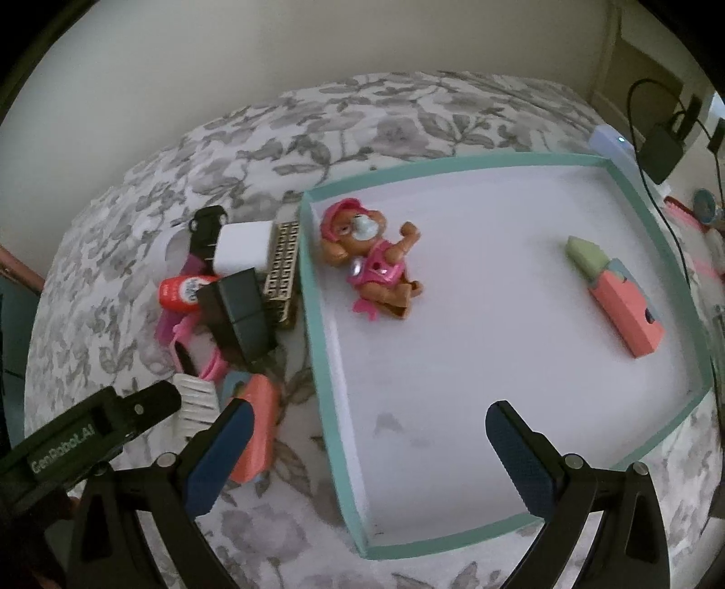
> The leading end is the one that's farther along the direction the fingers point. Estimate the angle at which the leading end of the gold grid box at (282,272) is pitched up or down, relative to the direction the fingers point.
up by 57 degrees
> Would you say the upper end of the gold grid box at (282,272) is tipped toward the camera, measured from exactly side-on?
no
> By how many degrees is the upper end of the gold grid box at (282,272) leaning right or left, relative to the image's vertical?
right by 5 degrees
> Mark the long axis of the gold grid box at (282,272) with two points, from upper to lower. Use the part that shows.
(288,217) and (279,328)
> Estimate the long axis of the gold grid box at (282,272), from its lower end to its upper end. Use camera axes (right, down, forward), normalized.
x=-0.05, y=-0.92, z=0.39
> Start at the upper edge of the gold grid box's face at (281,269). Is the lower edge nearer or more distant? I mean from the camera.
nearer
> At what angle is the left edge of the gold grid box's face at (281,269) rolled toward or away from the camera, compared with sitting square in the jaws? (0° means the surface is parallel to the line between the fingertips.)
away by 4 degrees
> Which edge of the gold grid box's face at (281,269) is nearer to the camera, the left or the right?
right
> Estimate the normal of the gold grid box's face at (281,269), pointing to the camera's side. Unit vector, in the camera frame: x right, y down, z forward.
x=-0.09, y=-0.41, z=-0.91
